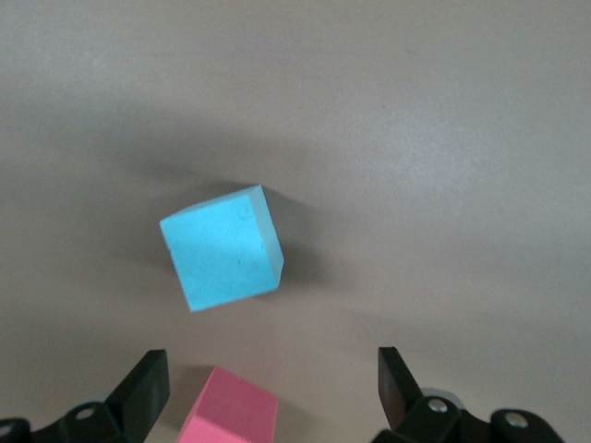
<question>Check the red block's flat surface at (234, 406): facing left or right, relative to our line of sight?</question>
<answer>Right</answer>
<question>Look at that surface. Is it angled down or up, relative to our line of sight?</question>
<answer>Up</answer>
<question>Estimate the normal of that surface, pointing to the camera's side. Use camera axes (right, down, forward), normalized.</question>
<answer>(0.48, -0.85, -0.22)</answer>
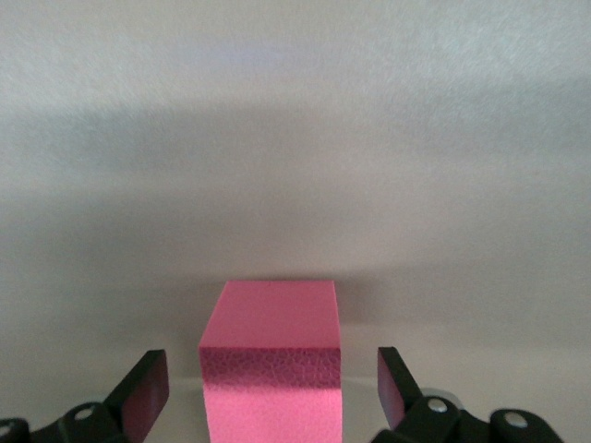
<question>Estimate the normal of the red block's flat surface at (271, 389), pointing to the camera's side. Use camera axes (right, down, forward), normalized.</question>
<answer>(-0.05, 0.25, -0.97)</answer>
